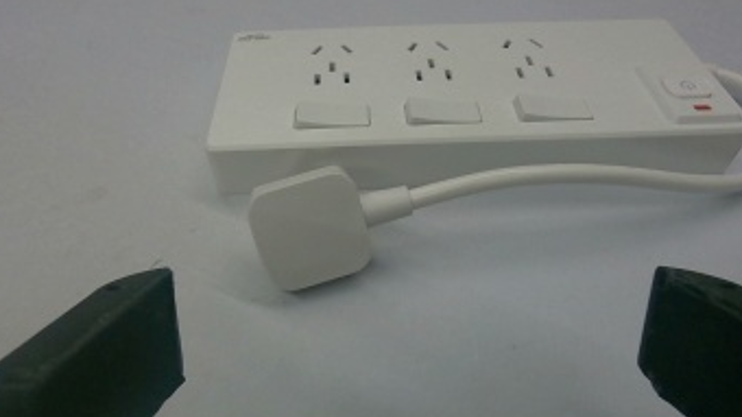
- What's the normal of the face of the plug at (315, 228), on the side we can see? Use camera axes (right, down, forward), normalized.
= [0.22, 0.26, -0.94]
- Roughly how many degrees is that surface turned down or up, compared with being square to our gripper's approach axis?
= down by 3°
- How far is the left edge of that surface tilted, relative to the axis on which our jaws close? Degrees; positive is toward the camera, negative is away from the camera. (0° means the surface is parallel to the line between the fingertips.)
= 11
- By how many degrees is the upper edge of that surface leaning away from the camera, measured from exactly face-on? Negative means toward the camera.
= -17
